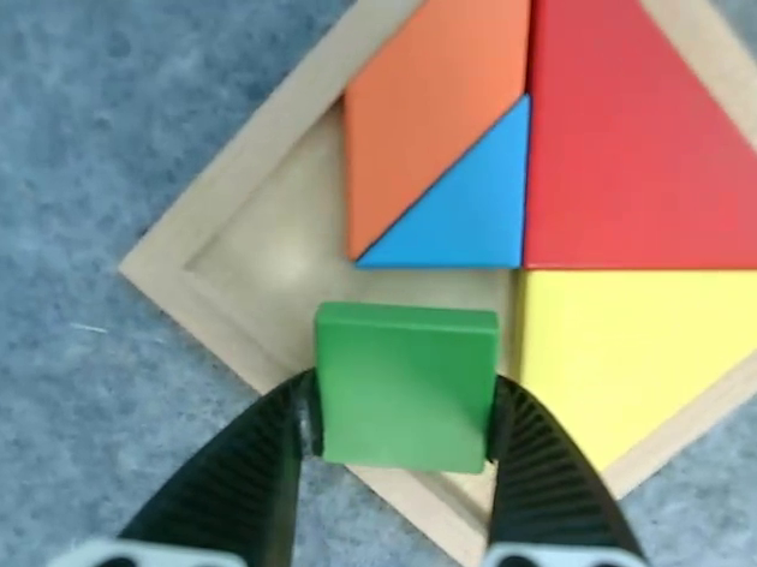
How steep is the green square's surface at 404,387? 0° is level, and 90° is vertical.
8°
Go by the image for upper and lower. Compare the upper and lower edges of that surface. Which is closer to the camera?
Upper
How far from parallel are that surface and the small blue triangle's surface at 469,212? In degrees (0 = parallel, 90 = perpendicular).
10°
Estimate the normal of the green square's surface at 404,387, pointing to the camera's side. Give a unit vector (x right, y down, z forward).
[-0.12, 0.38, -0.92]
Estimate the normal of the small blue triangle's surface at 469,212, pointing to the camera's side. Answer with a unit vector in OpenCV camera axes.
[0.00, 0.26, -0.96]
